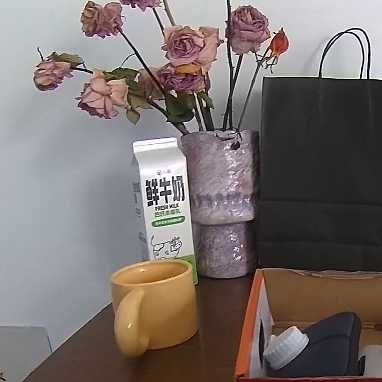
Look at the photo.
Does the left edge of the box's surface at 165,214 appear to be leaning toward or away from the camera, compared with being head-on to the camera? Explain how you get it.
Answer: Normal (right, down, forward): [0.32, 0.03, -0.95]
Result: Toward
